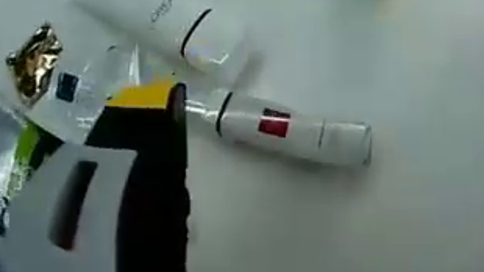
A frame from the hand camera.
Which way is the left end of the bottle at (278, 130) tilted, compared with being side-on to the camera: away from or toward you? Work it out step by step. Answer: Ends: left (187, 97); right (371, 152)
Axis, right to left (right, down, forward): x=-0.92, y=-0.29, z=0.26
Result: away
